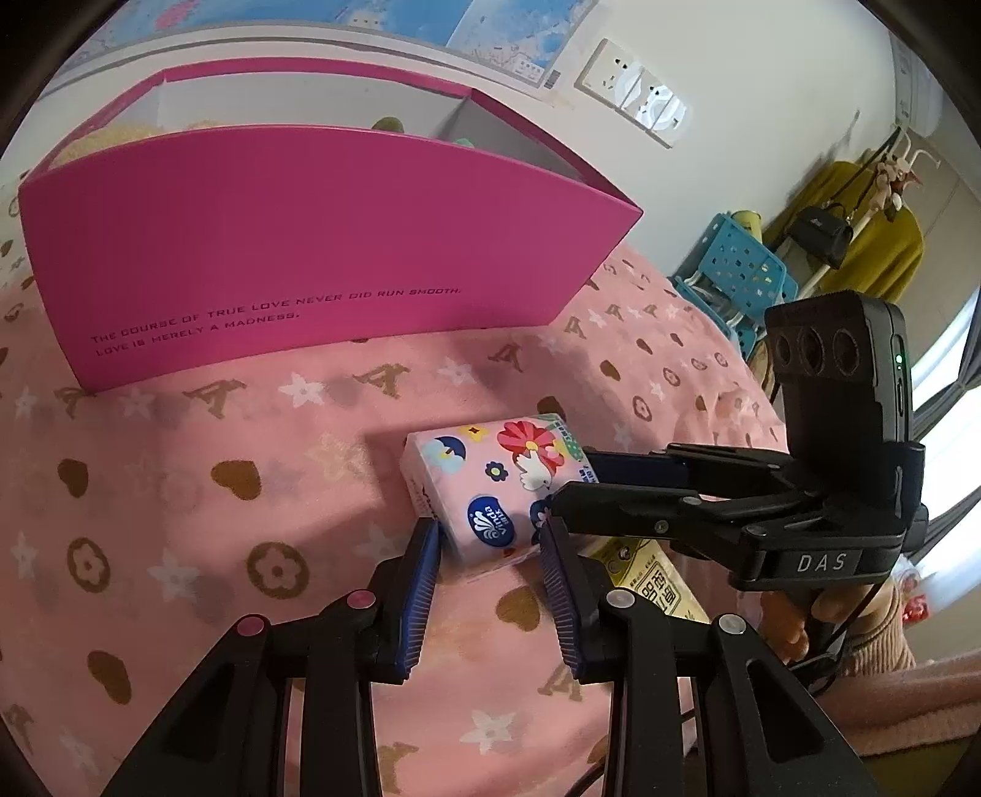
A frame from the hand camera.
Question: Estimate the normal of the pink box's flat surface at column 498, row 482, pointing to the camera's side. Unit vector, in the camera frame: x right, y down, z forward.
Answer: x=0.36, y=-0.62, z=-0.70

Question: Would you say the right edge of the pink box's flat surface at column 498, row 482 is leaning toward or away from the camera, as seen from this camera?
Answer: away

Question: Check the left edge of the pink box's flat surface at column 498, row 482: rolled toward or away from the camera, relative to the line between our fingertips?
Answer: toward

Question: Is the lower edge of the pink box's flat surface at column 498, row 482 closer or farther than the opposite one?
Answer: closer

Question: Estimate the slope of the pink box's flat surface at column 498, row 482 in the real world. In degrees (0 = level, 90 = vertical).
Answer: 2°

